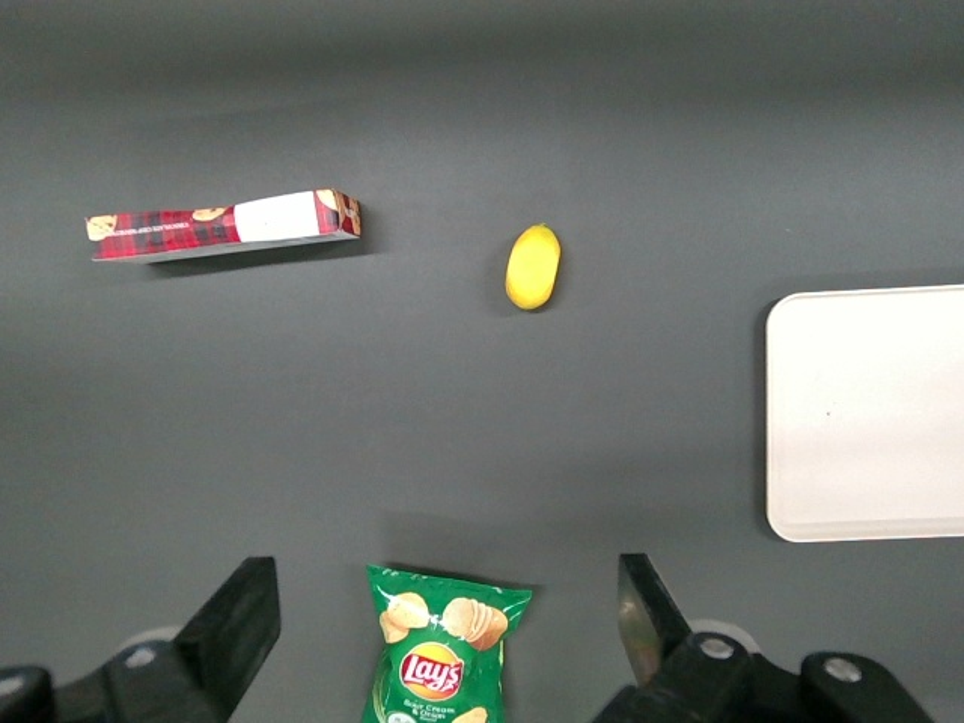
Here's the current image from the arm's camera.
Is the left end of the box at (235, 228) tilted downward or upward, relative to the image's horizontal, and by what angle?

6 degrees downward

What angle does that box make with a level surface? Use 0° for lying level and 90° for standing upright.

1 degree

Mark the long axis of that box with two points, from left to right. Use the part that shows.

(89, 244) and (360, 215)

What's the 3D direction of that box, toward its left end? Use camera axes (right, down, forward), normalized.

[-0.99, 0.10, 0.03]

